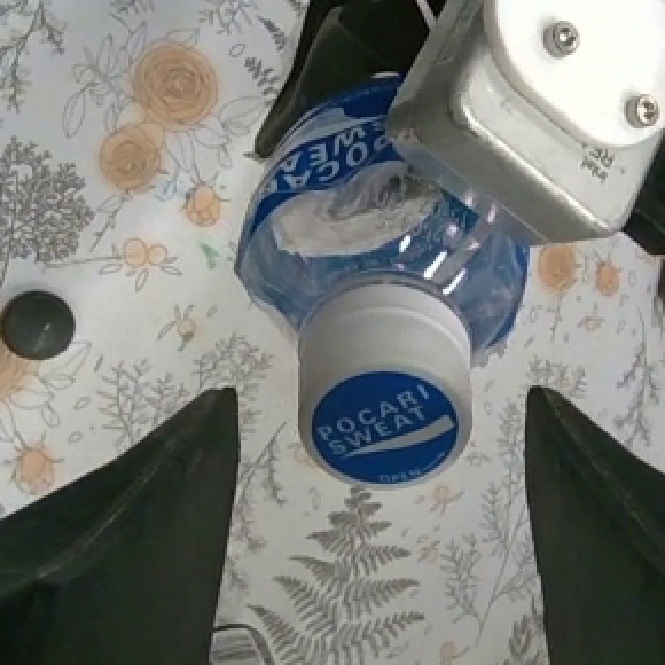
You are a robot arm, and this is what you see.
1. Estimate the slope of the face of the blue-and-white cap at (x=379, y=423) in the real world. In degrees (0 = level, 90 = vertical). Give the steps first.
Normal (right, down, forward): [-0.10, 0.54, -0.83]
Up: [0.42, 0.05, -0.91]
Result: 42°
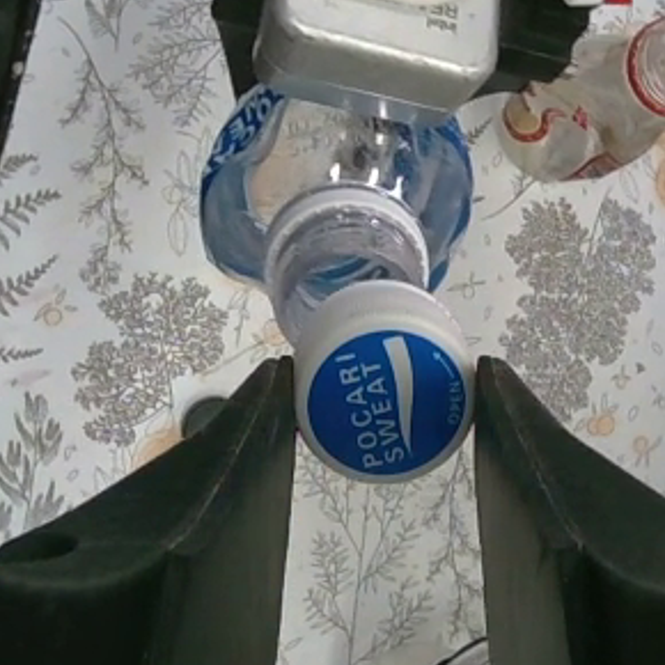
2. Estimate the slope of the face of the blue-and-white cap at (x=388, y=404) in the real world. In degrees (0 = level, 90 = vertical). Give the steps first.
Normal (right, down, forward): [0.01, 0.41, -0.91]
Up: [0.22, -0.03, -0.98]
Result: 28°
